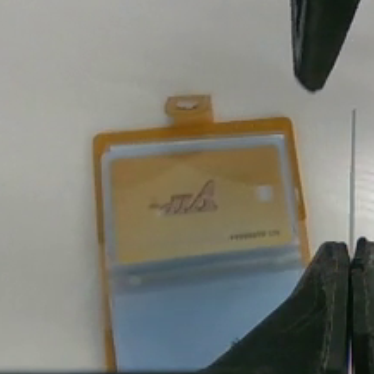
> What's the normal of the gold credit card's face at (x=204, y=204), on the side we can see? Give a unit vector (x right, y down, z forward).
[-0.04, -0.27, -0.96]
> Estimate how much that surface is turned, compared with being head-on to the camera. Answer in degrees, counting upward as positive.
14
